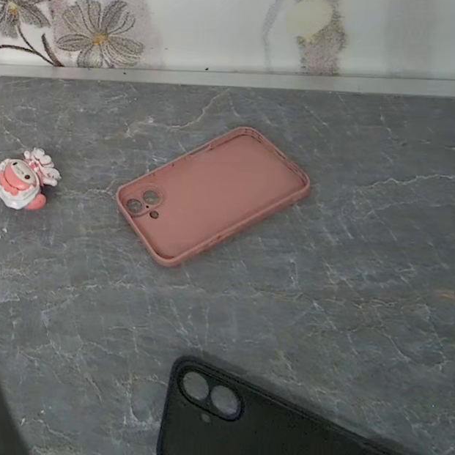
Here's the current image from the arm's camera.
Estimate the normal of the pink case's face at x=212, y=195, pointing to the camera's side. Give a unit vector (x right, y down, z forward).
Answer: x=0.04, y=-0.51, z=-0.86
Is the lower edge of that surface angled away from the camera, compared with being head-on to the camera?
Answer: No.
